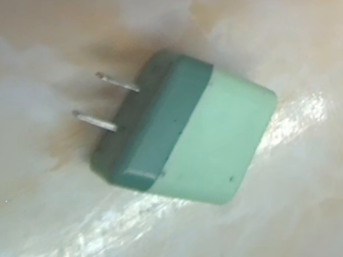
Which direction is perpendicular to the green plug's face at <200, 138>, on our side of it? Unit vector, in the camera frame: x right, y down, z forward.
(0.38, 0.24, -0.89)

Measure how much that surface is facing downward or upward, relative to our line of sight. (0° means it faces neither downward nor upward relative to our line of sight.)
Down by 16°.

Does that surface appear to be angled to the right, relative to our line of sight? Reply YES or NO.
YES

